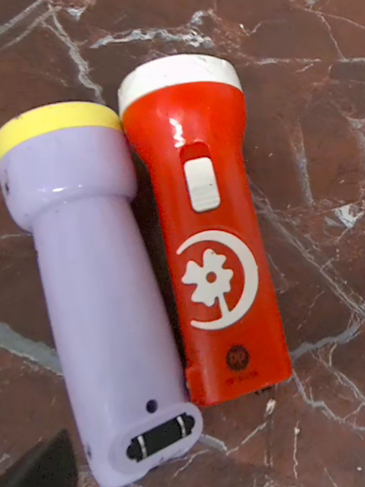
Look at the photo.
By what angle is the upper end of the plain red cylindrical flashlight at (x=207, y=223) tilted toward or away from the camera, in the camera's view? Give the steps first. Ends: upper (x=168, y=56); lower (x=246, y=394)
Axis, lower to upper (right, down, forward): (-0.24, -0.96, 0.12)
Result: 9 degrees away
